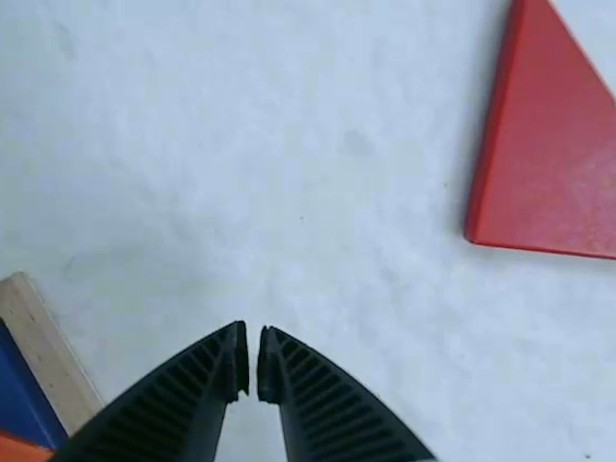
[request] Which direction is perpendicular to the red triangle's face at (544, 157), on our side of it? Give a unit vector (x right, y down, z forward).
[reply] x=-0.05, y=0.20, z=-0.98
